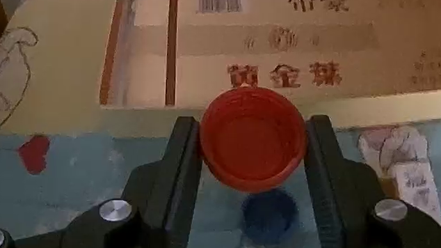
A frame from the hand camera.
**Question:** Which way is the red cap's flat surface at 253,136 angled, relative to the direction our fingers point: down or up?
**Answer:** up

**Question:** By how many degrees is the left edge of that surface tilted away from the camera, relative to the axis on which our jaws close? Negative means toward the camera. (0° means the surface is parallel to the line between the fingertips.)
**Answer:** -3

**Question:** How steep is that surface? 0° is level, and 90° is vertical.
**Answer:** 21 degrees

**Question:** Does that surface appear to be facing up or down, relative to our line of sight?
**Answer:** up

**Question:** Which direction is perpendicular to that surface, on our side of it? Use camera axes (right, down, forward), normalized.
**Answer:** (-0.01, -0.21, -0.98)

